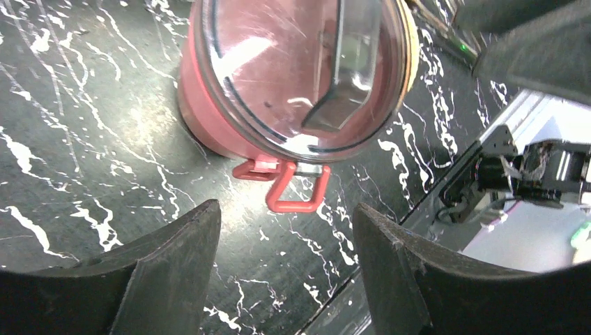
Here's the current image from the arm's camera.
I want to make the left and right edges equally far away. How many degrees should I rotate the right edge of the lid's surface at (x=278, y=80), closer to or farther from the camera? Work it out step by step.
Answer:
Normal (right, down, forward): [0.45, -0.03, -0.89]
Result: Turn it 25 degrees closer to the camera.
